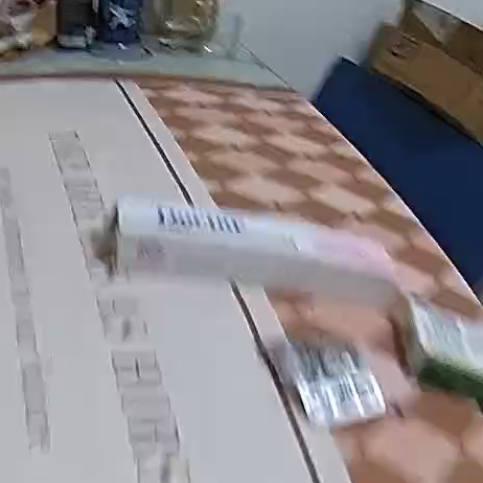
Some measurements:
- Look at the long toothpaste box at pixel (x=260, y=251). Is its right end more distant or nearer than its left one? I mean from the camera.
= More distant
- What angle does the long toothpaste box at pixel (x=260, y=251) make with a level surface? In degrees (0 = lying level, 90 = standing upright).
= 1°
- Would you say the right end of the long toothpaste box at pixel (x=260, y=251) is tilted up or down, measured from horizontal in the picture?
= Down
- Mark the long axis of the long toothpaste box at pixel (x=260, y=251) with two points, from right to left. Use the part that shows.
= (x=403, y=283) and (x=114, y=233)
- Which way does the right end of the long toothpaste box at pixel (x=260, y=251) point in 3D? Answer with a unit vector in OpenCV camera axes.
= [0.95, 0.12, 0.27]
